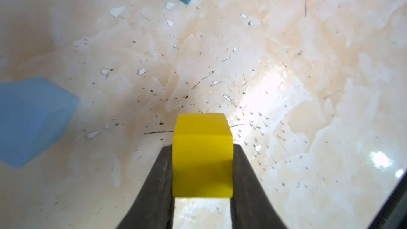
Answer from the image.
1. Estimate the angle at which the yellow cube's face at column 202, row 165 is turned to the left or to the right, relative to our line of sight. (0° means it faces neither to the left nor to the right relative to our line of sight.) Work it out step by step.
Normal (right, down, forward): (0.04, 0.30, -0.95)
Result: to the right by 2°
